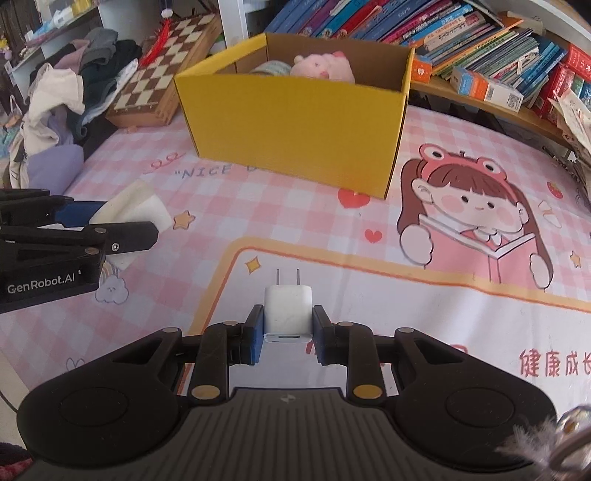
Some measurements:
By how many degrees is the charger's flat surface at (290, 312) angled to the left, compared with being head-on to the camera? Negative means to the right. -4
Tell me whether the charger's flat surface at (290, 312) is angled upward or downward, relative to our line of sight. Upward
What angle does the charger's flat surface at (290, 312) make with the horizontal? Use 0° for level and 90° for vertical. 9°
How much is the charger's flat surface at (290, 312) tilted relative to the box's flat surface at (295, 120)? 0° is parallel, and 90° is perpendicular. 90°
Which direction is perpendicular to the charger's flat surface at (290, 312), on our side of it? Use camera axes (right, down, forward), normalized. x=0.08, y=-0.52, z=-0.85
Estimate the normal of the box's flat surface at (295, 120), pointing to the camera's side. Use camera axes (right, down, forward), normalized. x=-0.38, y=0.77, z=-0.51
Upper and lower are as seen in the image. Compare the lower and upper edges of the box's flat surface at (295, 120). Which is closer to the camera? The upper edge
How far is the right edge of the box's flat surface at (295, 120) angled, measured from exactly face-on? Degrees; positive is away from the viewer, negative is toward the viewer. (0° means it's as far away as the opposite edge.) -25
